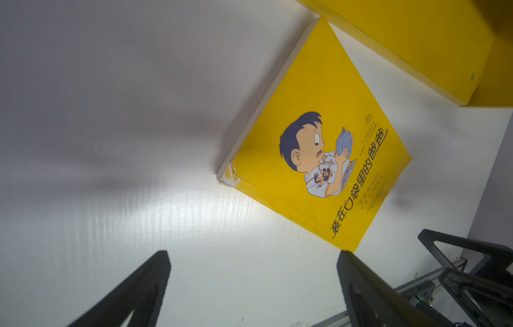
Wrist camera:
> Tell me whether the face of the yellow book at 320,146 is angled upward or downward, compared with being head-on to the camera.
Down
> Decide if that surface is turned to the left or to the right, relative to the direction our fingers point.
Right
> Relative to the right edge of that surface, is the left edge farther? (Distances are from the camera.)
No
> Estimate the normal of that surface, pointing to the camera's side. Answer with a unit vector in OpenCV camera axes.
(0.43, 0.26, -0.86)
